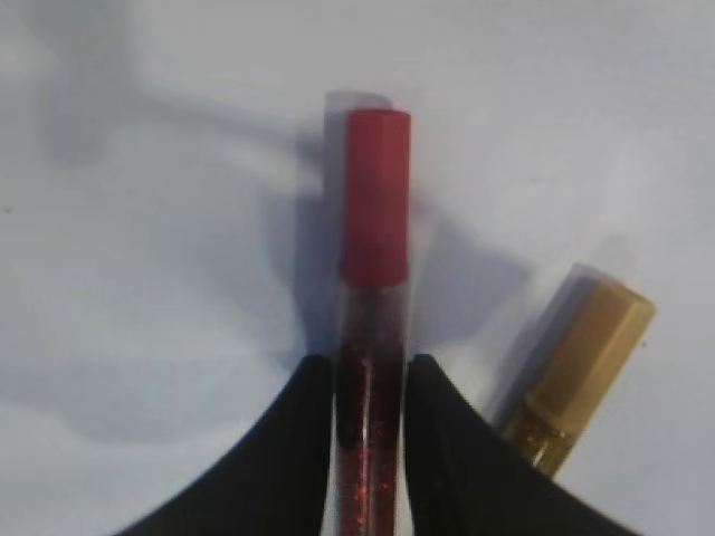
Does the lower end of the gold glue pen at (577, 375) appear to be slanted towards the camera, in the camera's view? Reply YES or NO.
NO

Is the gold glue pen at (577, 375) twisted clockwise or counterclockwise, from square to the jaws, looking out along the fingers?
clockwise

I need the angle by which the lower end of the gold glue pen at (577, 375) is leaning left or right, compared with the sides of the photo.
left by 33°

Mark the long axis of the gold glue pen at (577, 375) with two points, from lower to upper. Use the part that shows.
(524, 459) and (632, 291)

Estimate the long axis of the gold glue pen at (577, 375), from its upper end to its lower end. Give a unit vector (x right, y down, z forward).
[-0.41, 0.86, 0.30]

